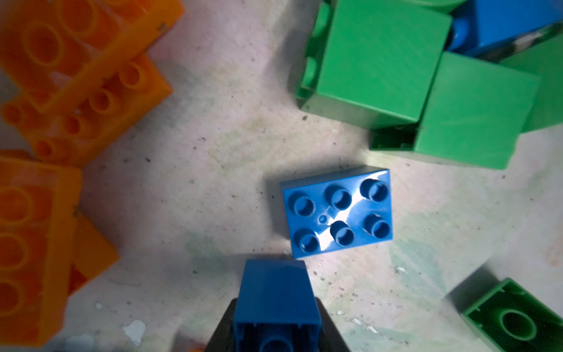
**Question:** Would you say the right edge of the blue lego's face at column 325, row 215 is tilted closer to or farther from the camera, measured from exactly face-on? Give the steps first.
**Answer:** Normal (right, down, forward): x=0.09, y=0.15, z=-0.98
Result: farther

